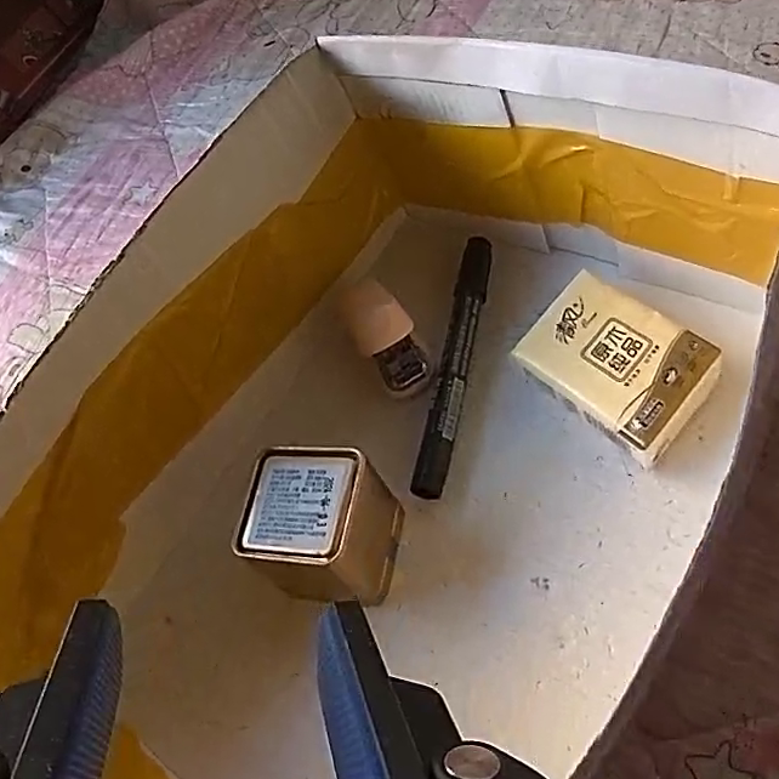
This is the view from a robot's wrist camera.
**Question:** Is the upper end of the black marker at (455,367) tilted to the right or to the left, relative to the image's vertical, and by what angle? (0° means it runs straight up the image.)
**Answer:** 13° to the right

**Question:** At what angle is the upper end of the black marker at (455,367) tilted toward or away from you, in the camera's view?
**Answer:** 31° away from me

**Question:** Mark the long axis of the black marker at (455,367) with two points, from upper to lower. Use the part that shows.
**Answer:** (481,236) and (423,498)

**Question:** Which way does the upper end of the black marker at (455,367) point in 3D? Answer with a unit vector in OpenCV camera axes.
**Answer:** (0.24, -0.86, 0.46)

